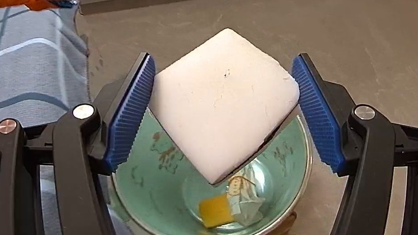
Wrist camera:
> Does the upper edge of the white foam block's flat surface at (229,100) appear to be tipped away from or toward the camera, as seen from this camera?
away
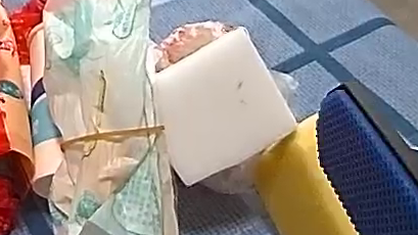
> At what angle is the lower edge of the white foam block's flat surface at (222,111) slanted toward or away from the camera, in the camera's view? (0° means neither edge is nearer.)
away by 6°
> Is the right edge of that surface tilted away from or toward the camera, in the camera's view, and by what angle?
0°
